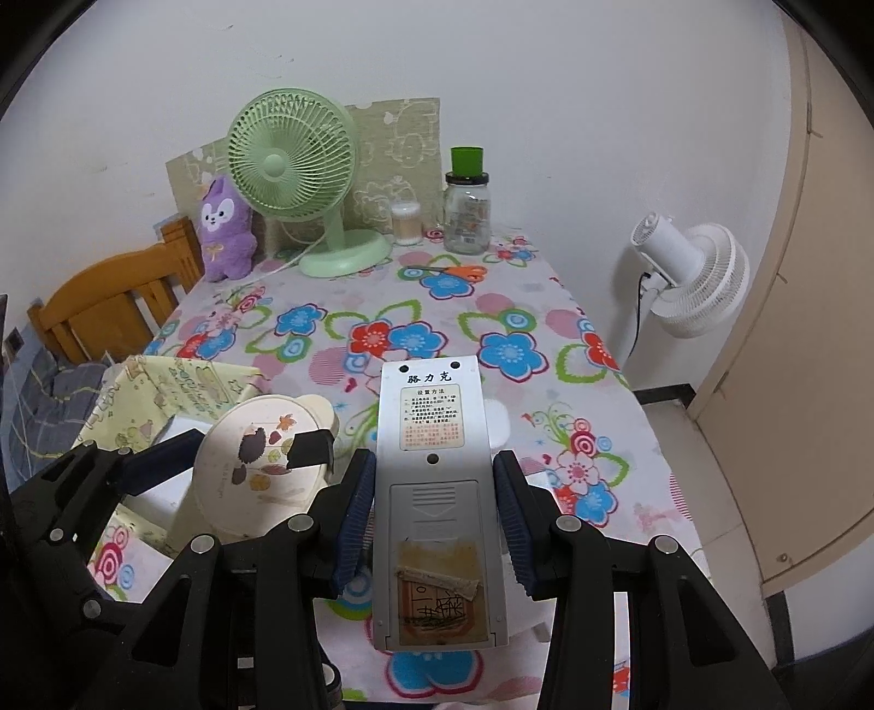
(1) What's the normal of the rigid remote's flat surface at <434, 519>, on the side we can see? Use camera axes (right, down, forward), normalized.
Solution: [-0.09, -0.67, -0.73]
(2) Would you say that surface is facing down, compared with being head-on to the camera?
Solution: No.
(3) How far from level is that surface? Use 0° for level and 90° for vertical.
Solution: 6°.
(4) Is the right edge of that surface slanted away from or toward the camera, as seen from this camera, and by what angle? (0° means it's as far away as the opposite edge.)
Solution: Toward the camera by 6°.
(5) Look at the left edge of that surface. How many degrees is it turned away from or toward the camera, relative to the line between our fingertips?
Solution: Away from the camera by 6°.
